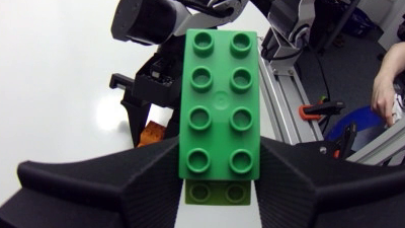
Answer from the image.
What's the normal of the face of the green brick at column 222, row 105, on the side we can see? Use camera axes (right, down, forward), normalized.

[-0.07, -0.17, -0.98]

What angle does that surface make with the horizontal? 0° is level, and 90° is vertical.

27°

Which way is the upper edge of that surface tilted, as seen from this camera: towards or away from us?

away from us

